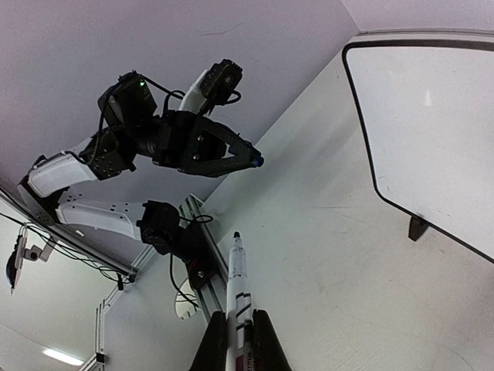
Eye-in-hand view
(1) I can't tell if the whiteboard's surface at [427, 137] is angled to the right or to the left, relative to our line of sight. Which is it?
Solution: Left
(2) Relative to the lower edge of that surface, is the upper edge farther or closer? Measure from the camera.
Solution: Closer
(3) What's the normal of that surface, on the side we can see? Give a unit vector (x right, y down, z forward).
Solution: [-0.81, 0.56, -0.16]
